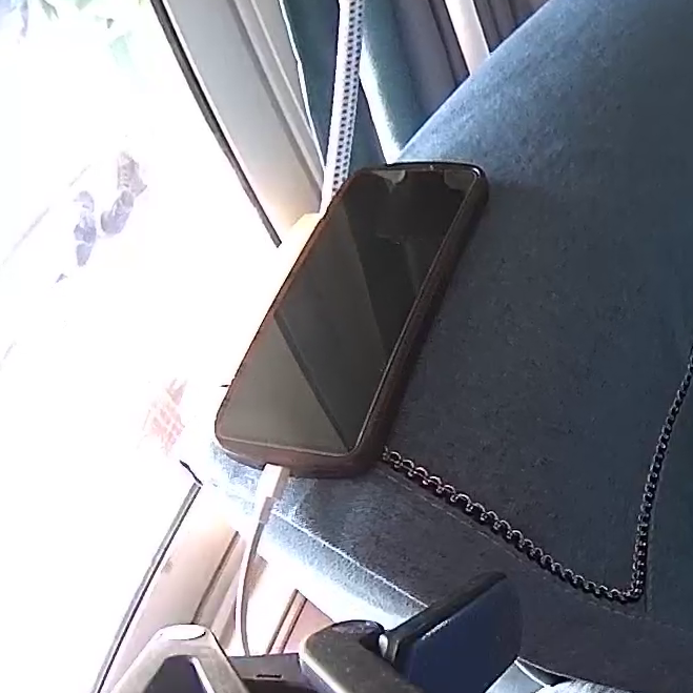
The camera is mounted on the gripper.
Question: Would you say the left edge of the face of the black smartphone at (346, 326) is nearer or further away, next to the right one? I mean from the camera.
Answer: further away

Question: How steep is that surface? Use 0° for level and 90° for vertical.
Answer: 9 degrees

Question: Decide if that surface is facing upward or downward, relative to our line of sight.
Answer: up

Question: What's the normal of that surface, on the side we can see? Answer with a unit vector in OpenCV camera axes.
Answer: [-0.34, -0.63, -0.70]

